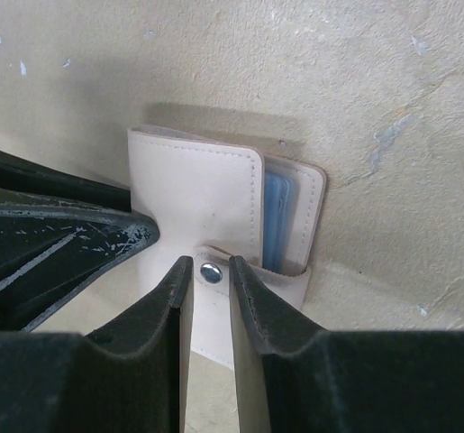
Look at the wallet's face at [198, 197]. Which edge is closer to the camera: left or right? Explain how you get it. Normal (right, down, forward): [-0.45, 0.41, -0.79]
Result: the right edge
